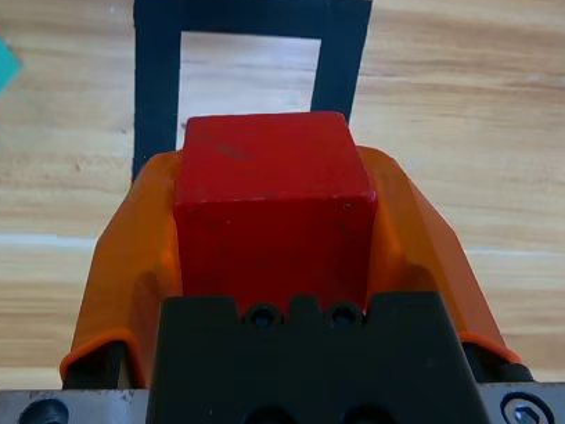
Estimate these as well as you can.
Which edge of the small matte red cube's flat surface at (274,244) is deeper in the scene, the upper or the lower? The lower edge
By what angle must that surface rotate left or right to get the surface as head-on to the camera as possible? Turn it left by 5°
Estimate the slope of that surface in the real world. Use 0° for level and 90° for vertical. 5°
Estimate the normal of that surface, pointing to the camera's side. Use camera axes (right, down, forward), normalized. [0.08, 0.57, -0.82]
